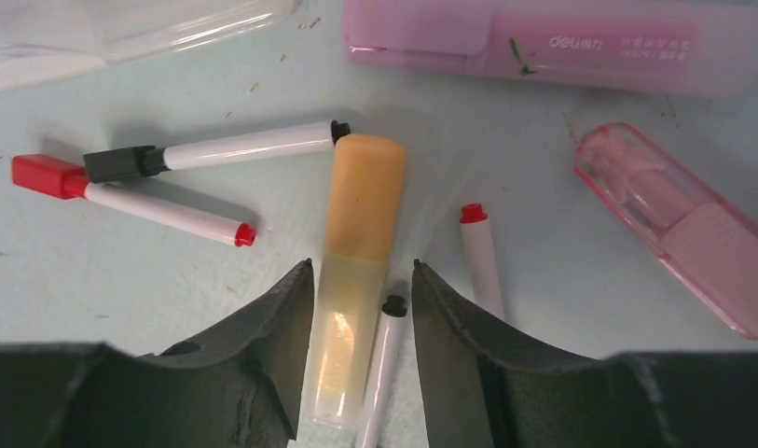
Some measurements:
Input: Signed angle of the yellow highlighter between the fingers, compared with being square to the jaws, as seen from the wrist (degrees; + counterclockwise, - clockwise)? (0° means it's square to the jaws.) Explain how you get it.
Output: Ends: upper (372,136); lower (330,426)
Axis, lower to upper (right, down, forward): x=0.15, y=-0.92, z=-0.37
Fingers: x=-0.02, y=-0.78, z=0.63
Result: -9
